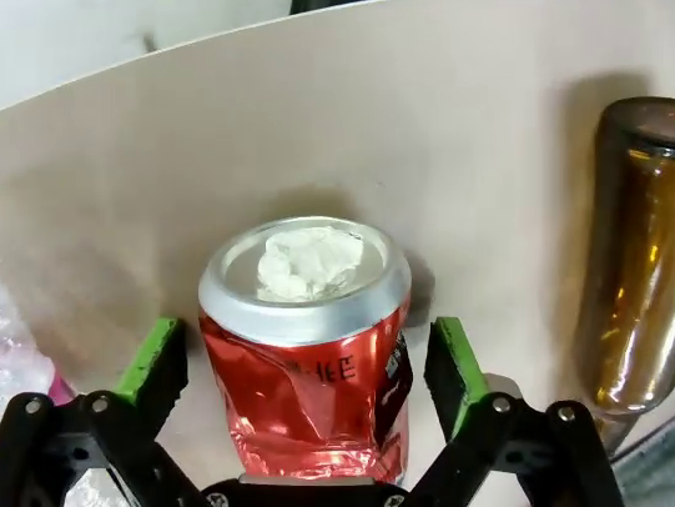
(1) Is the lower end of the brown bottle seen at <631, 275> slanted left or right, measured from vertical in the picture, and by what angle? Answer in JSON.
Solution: {"direction": "left", "degrees": 4}
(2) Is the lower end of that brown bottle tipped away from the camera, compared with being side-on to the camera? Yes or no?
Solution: Yes.
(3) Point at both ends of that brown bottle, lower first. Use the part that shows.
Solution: <603, 450> and <625, 98>
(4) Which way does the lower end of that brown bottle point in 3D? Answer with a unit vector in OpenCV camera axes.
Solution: (0.24, 0.89, 0.39)
